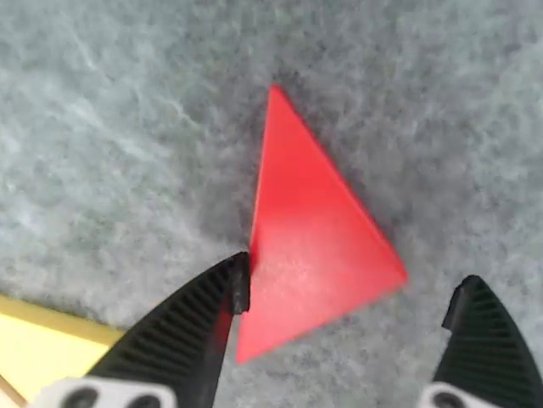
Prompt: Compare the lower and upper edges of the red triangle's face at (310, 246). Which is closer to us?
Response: The upper edge

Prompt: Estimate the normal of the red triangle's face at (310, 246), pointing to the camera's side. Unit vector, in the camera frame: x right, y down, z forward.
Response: (-0.18, 0.32, -0.93)

